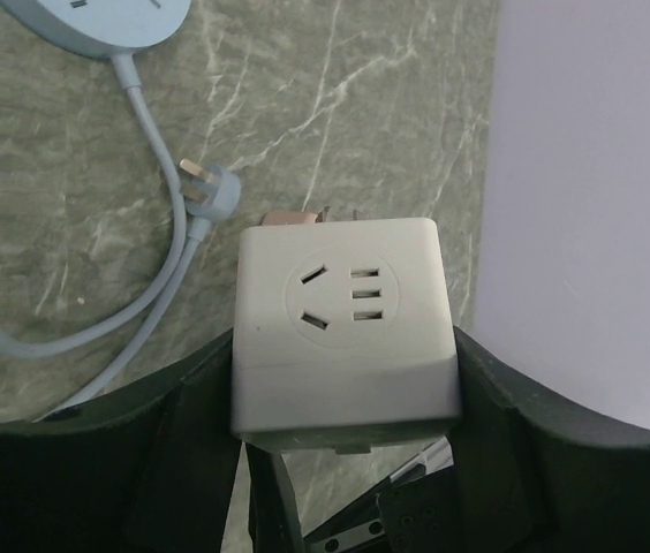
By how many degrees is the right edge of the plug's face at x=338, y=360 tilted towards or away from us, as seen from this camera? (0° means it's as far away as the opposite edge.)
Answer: 3 deg towards us.
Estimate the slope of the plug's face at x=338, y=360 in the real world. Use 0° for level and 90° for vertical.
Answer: 60 deg.
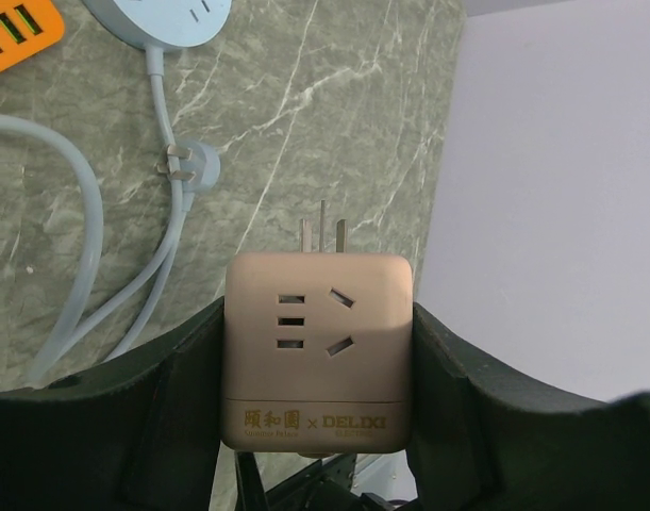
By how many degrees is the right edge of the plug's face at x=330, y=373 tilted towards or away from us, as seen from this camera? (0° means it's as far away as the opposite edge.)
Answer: 0 deg.
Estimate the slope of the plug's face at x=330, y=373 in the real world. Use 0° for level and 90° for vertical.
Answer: 58 deg.
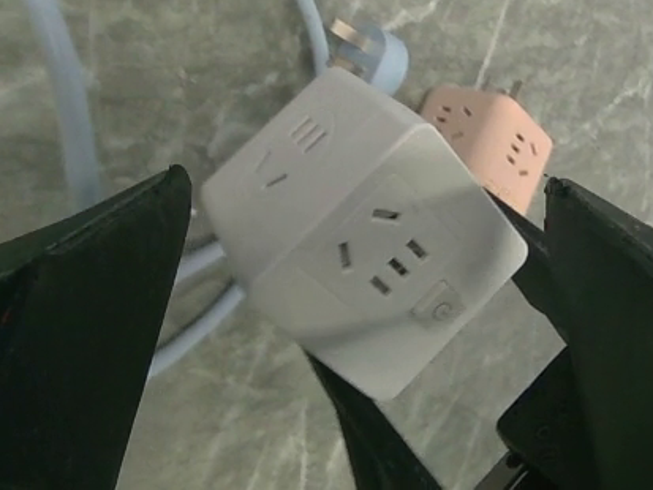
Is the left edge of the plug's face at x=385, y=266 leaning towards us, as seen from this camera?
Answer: Yes.
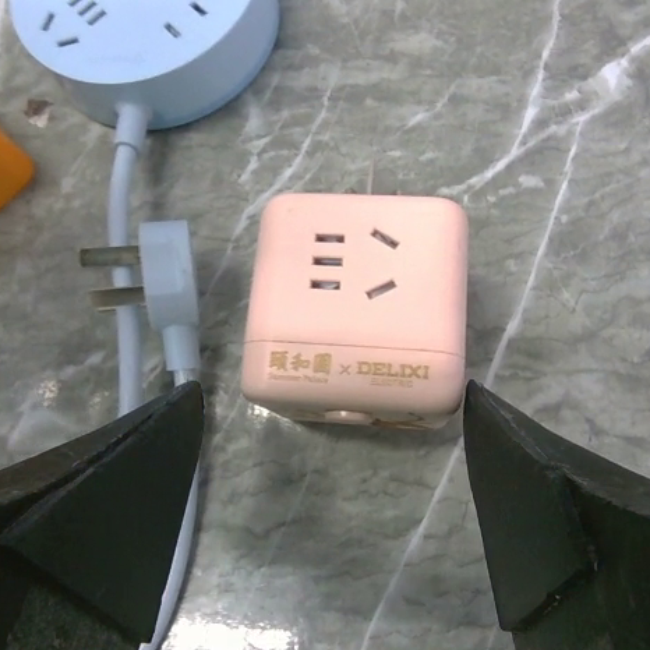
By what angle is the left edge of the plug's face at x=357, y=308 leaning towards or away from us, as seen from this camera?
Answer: 5 deg away from us.
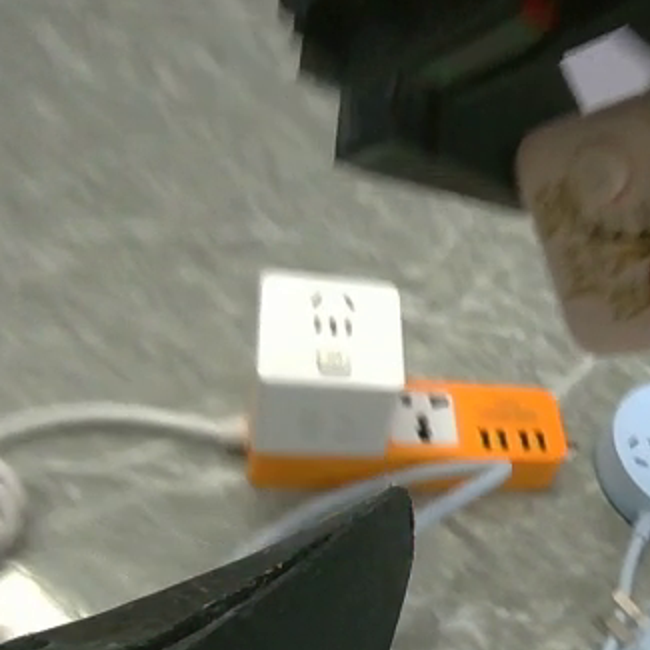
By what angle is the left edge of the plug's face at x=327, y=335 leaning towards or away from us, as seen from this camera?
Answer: 7 deg towards us.
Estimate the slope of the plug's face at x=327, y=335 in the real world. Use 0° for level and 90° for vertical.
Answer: 4 deg.
